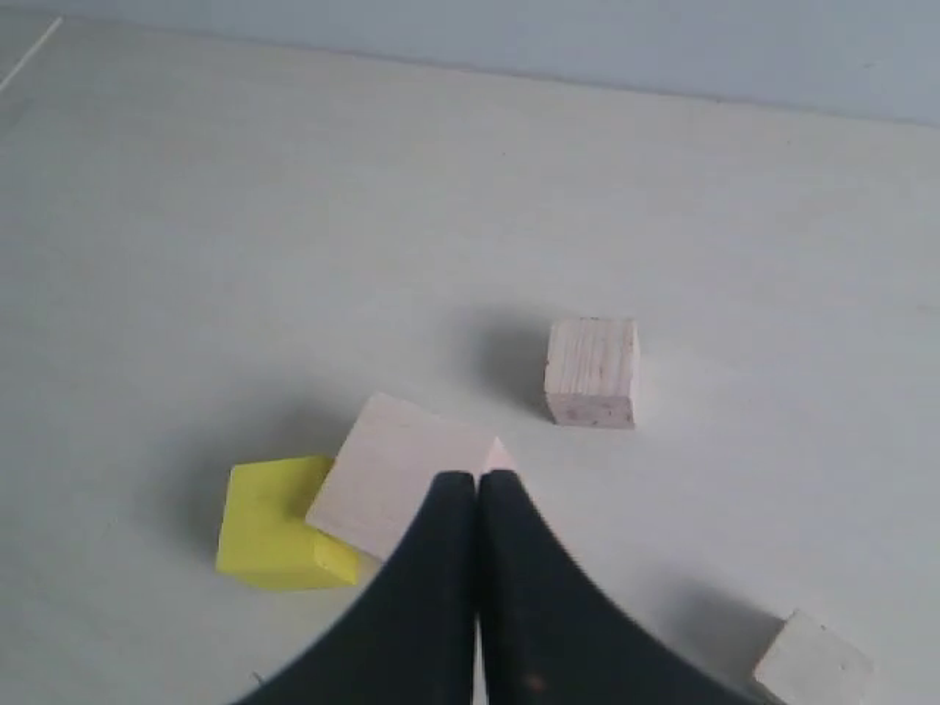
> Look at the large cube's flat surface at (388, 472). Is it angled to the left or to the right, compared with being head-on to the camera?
Left.
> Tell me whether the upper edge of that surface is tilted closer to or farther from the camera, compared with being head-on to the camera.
Farther.
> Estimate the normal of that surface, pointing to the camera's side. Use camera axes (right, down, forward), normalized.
x=-0.25, y=-0.45, z=-0.85
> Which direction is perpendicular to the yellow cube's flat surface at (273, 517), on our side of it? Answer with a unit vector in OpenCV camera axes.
x=-0.29, y=-0.46, z=-0.84
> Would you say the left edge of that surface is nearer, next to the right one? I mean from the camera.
No.
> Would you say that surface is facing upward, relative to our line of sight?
Yes.
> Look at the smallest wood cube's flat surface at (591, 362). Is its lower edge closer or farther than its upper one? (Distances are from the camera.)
Closer.
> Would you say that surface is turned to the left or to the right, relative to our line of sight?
Left.
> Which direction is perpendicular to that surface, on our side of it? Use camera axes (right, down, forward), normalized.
x=-0.27, y=-0.47, z=-0.84
